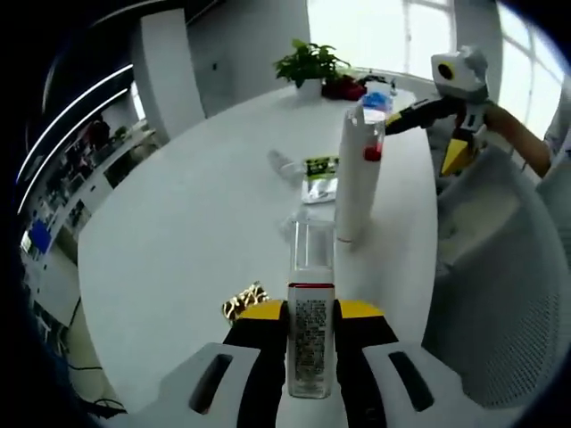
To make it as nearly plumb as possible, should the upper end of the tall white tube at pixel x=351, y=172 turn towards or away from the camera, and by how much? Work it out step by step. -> Ends: upper x=353, y=102; lower x=344, y=242
Axis, lower to upper (right, down, forward): [-0.17, -0.68, -0.71]
Up: [-0.17, -0.69, -0.71]
Result: 0°
